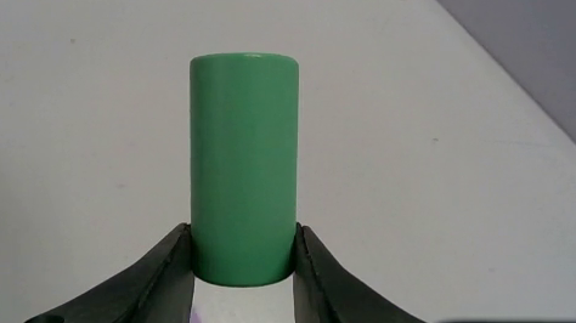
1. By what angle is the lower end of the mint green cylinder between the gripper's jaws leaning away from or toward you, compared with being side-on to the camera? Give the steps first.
Ends: lower (x=240, y=286); upper (x=251, y=53)
Axis, upper to lower (right, down, forward): (-0.06, 0.99, 0.10)
Result: away from me by 7°
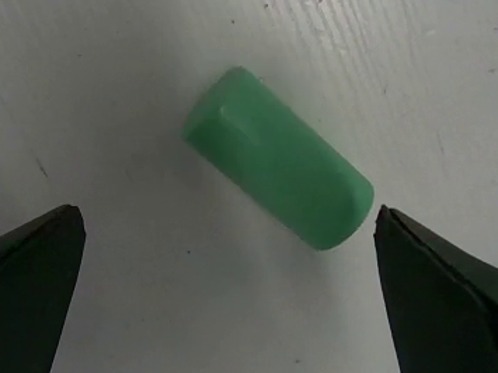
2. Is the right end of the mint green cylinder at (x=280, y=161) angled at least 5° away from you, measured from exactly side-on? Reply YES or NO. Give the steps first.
Ends: right (x=355, y=229); left (x=206, y=93)
Axis, left to right (right, down, forward): (0.72, 0.64, 0.27)
Result: YES
